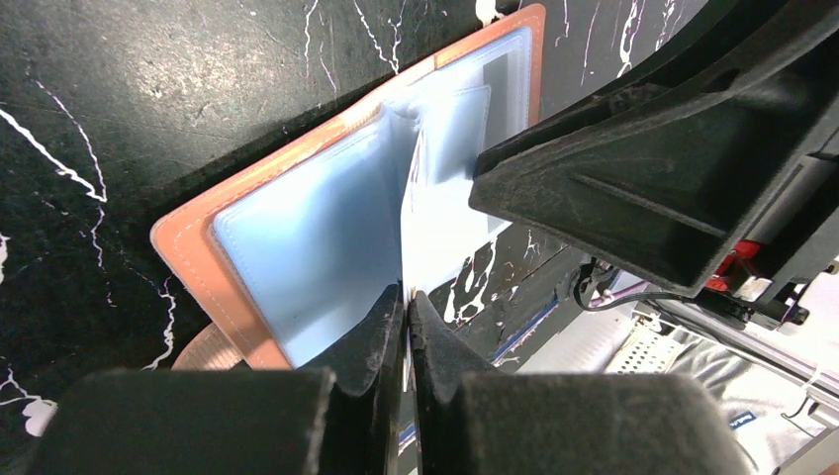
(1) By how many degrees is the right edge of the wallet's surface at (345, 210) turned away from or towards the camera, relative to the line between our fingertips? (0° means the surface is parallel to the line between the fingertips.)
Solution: 43° away
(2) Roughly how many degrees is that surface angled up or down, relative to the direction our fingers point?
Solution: 13° up
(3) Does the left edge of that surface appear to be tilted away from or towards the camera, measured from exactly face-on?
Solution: Towards
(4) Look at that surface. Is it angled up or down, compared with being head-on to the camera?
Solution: Down
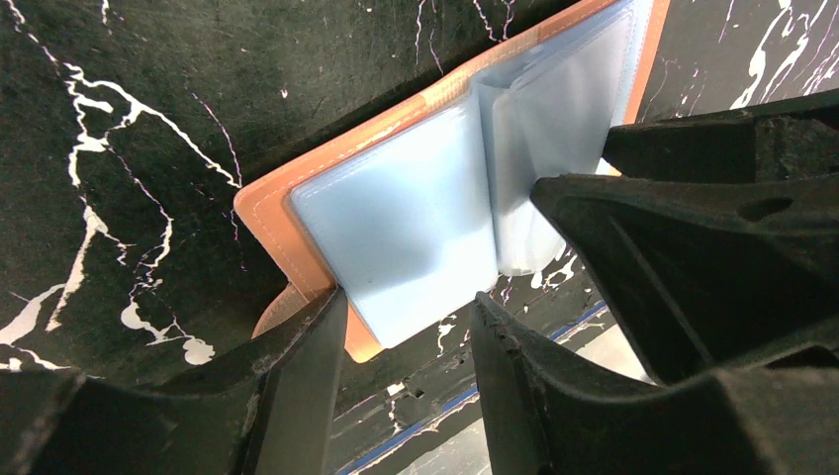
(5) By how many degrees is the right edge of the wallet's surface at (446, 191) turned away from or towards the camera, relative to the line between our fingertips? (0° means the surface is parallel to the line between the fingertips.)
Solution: 29° away
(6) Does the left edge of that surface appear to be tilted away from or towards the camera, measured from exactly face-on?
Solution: Towards
